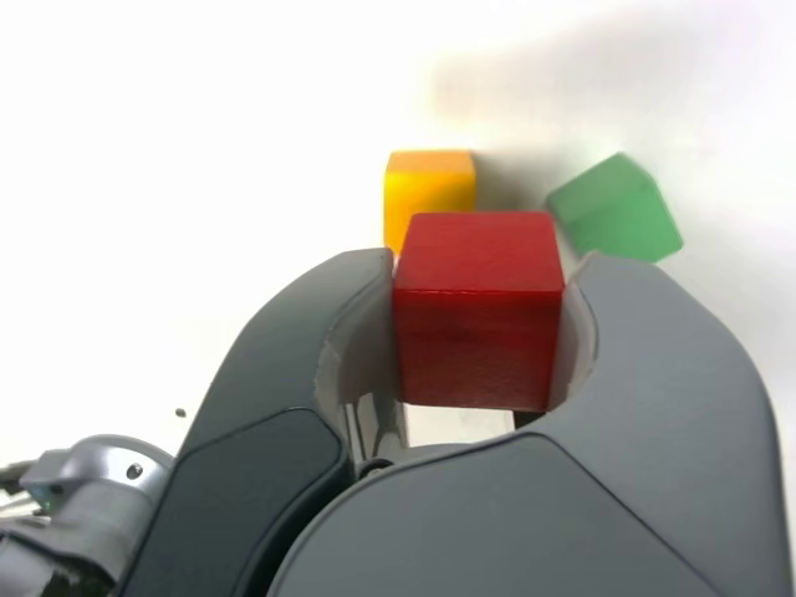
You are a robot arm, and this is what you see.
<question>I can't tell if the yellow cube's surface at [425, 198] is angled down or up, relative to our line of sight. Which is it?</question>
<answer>down</answer>
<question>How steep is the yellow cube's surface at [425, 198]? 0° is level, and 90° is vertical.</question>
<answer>2 degrees</answer>
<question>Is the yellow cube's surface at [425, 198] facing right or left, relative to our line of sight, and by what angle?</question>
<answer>0 degrees</answer>
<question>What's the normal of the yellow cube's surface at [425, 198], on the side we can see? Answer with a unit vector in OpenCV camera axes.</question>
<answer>x=-0.05, y=0.49, z=-0.87</answer>
